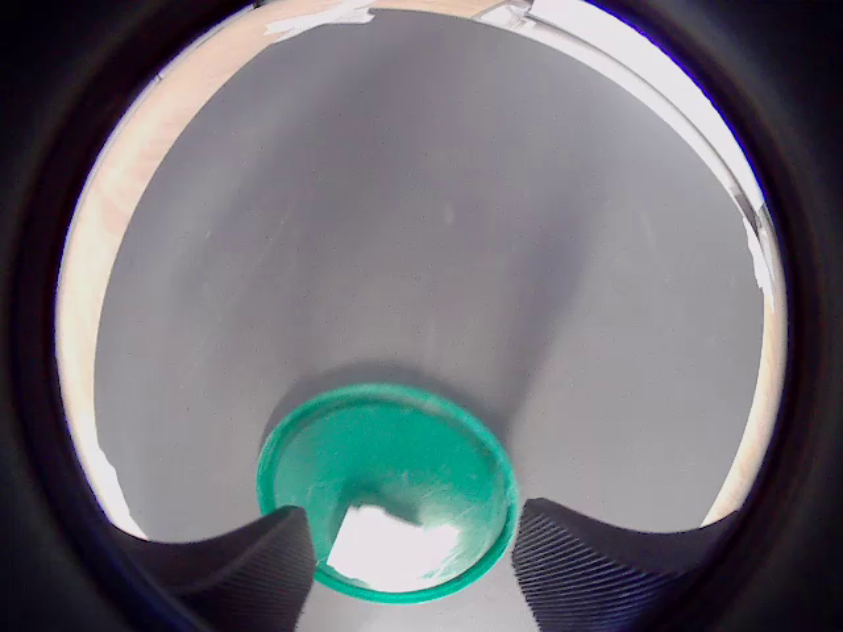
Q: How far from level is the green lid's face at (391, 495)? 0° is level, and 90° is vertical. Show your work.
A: Normal (right, down, forward): x=0.01, y=-0.12, z=-0.99
Up: x=0.00, y=-0.12, z=-0.99
Result: 0°.
